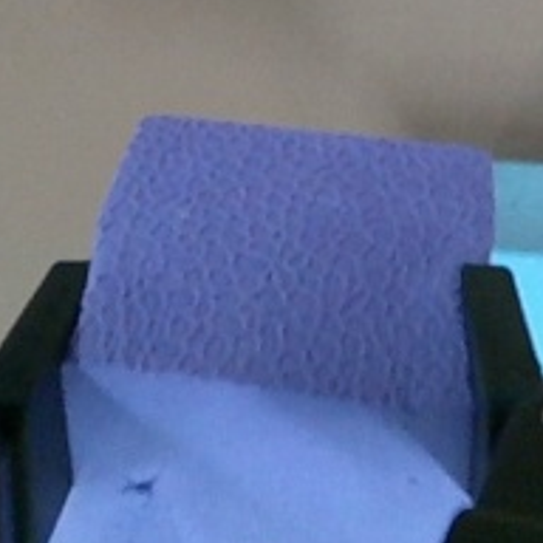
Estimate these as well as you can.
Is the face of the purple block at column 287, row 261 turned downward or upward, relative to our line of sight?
up
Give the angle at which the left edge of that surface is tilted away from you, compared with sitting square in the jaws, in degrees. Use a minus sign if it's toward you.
-5
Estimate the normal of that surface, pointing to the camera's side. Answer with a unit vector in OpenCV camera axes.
(0.04, -0.76, -0.65)
